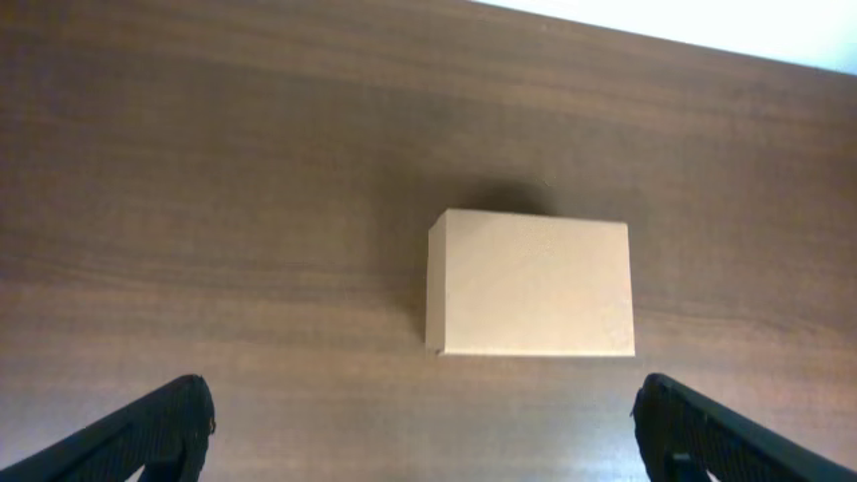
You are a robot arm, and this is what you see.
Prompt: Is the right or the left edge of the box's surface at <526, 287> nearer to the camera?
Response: The left edge.

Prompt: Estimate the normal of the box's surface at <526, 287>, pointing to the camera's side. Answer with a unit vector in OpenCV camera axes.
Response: x=0.19, y=-0.20, z=-0.96

